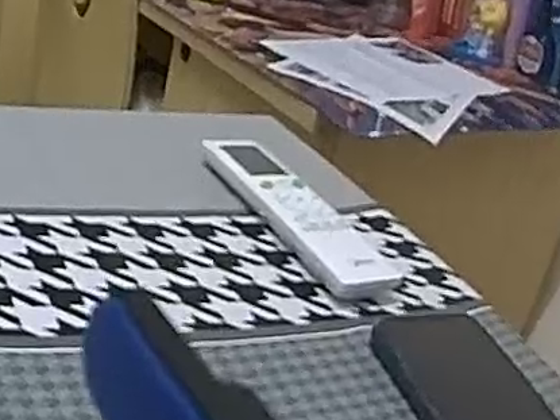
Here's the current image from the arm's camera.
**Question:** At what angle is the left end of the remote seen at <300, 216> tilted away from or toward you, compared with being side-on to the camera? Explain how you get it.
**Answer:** Ends: left <210, 135>; right <387, 300>
Axis, right to left (right, down, forward): [-0.54, -0.47, 0.70]
Result: away from me by 44°

